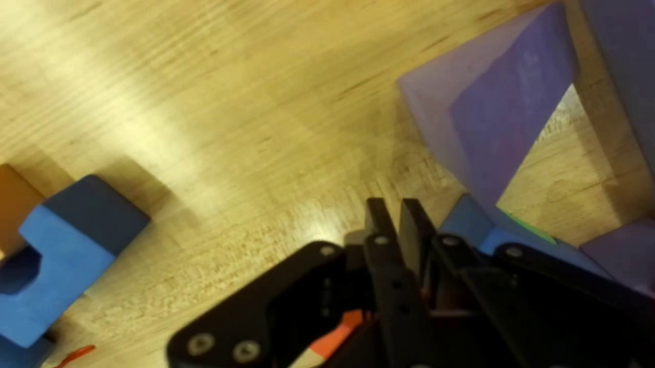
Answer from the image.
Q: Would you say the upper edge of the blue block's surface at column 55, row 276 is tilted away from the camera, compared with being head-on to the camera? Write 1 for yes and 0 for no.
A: 0
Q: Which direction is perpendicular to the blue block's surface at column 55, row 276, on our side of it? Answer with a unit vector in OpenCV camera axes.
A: (0.01, 0.36, -0.93)
